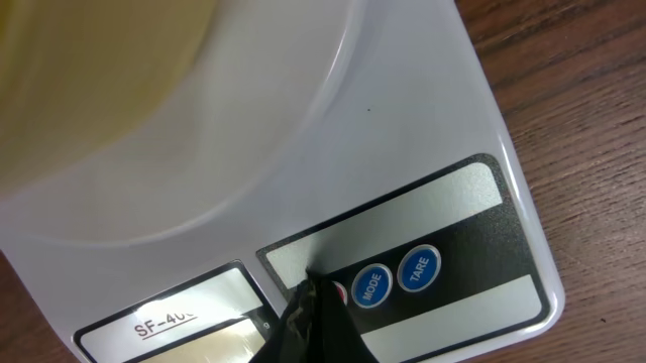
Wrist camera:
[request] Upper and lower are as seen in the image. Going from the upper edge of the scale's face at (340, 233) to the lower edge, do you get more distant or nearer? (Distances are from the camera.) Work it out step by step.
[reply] Normal (right, down, forward): (-0.08, 0.27, -0.96)
Result: More distant.
